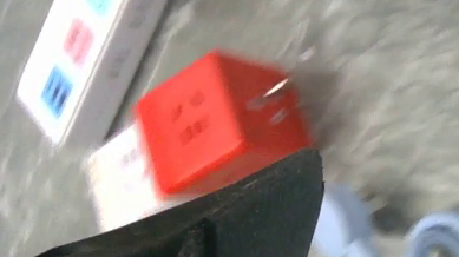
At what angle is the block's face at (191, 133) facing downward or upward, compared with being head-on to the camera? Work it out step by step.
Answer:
Normal (right, down, forward): [-0.70, -0.10, -0.70]
Result: Up by 8°.
